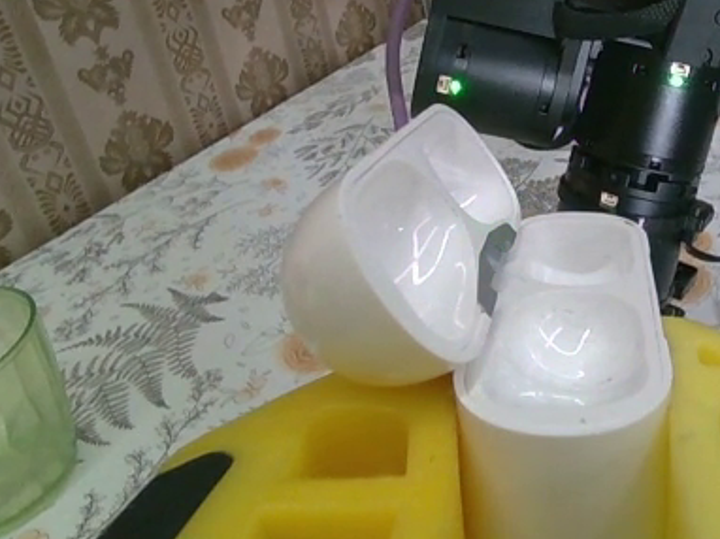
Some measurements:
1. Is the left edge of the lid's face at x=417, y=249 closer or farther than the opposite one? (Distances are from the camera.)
Closer
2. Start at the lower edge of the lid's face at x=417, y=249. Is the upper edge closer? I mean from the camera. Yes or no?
No
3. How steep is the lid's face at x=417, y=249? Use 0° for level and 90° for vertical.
57 degrees
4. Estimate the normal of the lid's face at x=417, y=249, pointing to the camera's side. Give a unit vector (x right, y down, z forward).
(0.70, -0.51, -0.50)
